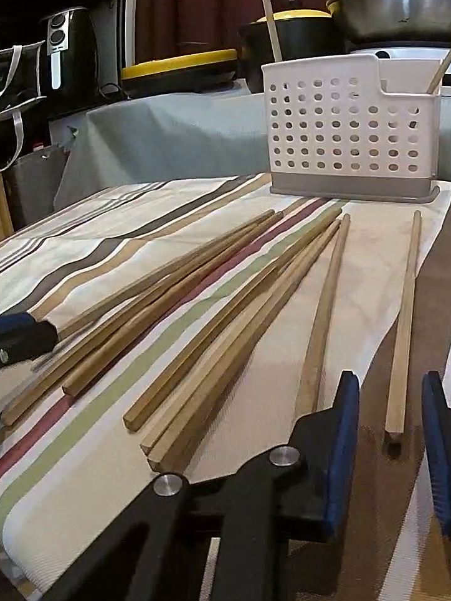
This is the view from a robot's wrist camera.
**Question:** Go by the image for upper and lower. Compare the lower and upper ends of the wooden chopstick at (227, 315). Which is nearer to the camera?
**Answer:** Lower

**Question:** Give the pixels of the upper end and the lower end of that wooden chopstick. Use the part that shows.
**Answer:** (337, 208) and (126, 428)

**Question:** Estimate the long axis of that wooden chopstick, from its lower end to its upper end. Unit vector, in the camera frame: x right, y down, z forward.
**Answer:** x=0.54, y=-0.51, z=0.67

